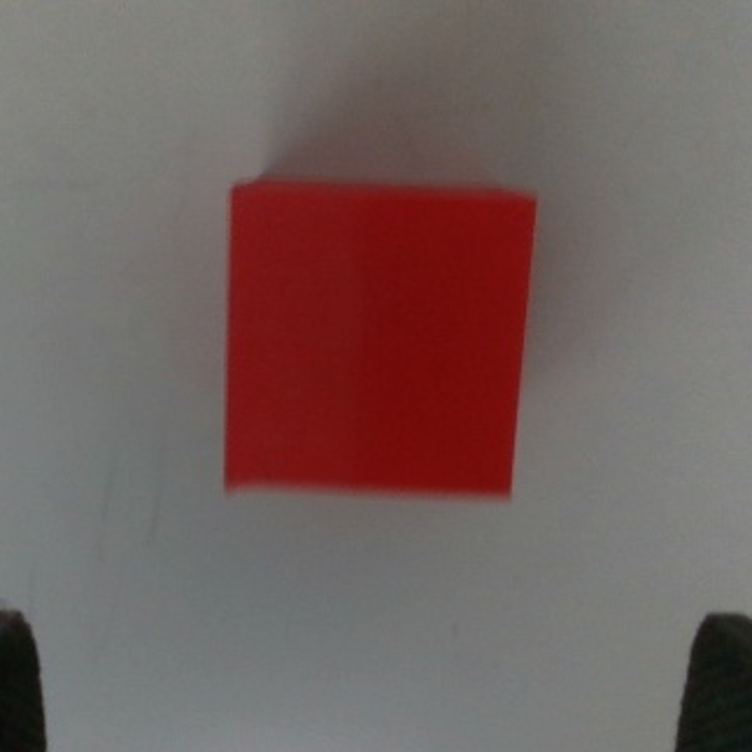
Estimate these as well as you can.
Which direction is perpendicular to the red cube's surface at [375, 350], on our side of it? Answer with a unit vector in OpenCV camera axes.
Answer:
(0.04, 0.19, -0.98)
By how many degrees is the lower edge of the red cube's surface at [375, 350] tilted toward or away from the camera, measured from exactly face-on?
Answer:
10 degrees away
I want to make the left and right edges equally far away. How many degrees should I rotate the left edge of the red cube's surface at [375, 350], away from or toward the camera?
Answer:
turn it 2 degrees away from the camera
